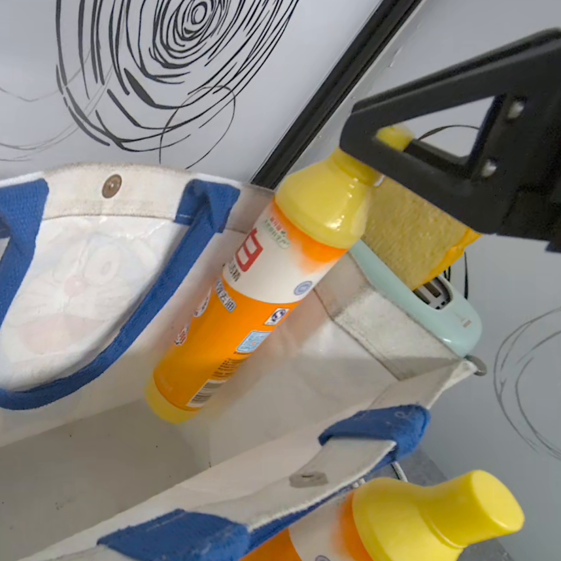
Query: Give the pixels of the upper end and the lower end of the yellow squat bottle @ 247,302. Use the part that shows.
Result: 361,161 and 157,414
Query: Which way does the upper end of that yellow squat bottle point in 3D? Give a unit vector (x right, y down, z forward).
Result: [0.55, -0.67, -0.50]
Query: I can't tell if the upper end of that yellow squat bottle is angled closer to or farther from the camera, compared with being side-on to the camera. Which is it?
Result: Closer to the camera.
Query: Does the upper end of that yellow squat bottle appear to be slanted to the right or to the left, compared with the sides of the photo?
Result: To the right.
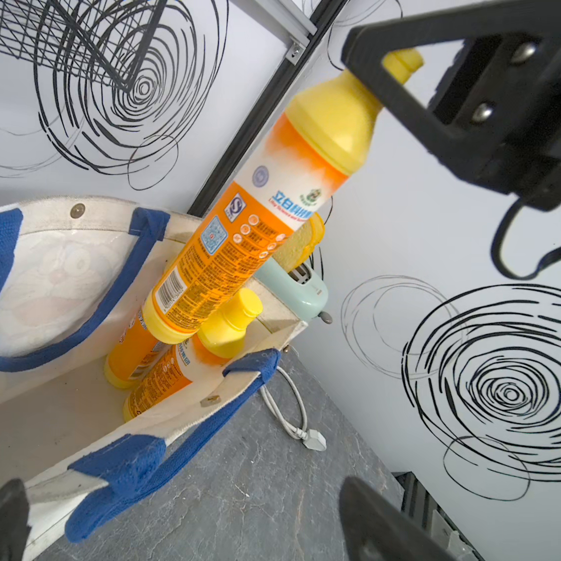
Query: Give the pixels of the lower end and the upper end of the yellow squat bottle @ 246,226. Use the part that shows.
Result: 152,335 and 366,88
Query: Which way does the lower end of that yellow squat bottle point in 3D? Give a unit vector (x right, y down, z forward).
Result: [-0.68, 0.60, 0.43]
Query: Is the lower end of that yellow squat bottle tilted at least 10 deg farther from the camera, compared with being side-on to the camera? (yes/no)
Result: Yes.
